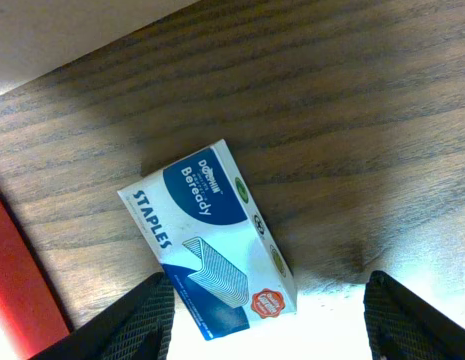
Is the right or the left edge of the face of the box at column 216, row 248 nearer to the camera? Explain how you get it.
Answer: Normal (right, down, forward): x=-0.15, y=0.22, z=-0.96
Result: Right.
